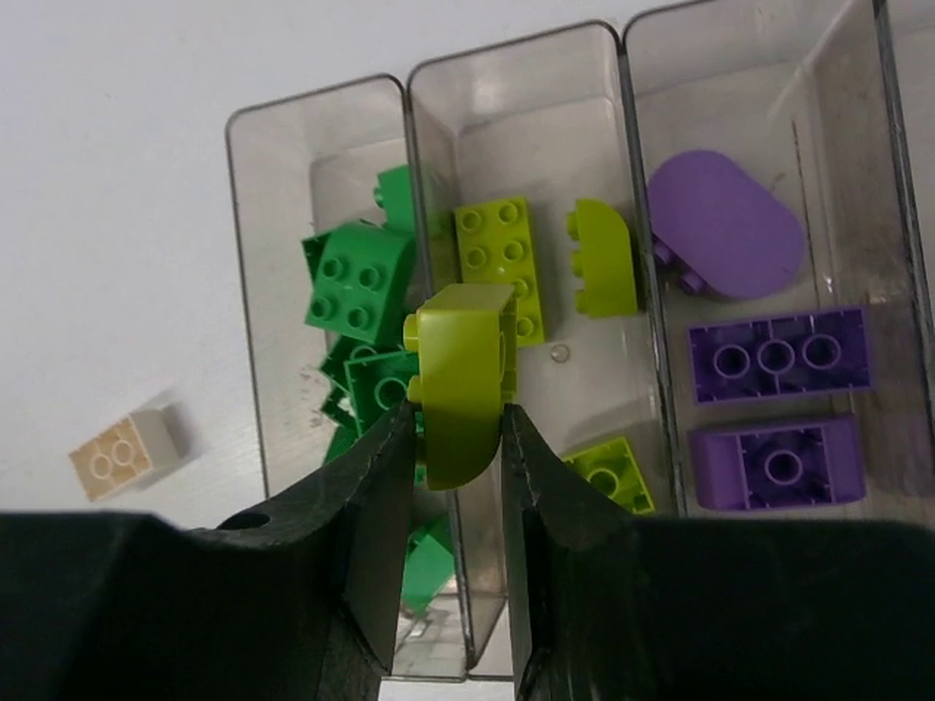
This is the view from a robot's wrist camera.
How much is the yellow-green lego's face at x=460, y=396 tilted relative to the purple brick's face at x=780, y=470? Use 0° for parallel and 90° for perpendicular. 22 degrees
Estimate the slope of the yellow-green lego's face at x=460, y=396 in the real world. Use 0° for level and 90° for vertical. 20 degrees
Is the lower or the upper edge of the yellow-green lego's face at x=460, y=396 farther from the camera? lower
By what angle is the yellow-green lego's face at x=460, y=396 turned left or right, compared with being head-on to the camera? left by 6 degrees
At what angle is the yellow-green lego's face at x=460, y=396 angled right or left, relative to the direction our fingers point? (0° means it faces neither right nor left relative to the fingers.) left by 3 degrees
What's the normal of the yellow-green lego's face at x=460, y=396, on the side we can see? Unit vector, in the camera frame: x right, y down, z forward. (-0.08, 0.30, -0.95)
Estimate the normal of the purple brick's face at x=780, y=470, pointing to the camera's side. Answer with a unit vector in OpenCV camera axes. (-0.21, -0.05, -0.98)
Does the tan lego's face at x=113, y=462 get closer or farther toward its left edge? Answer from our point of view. farther
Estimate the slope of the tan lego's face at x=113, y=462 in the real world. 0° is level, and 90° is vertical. 4 degrees
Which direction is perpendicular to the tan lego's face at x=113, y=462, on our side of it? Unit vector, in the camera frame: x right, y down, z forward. (-0.21, 0.06, -0.98)
